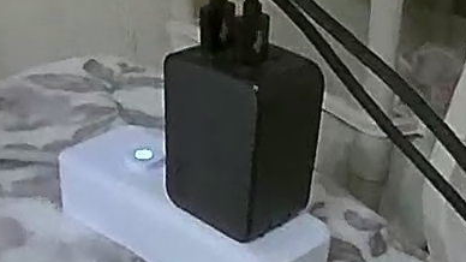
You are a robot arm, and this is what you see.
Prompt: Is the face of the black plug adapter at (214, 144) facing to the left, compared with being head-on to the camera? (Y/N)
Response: Y

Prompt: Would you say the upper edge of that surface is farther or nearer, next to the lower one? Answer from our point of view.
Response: nearer

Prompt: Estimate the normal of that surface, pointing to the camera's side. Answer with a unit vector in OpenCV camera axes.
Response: (-0.62, 0.31, -0.72)

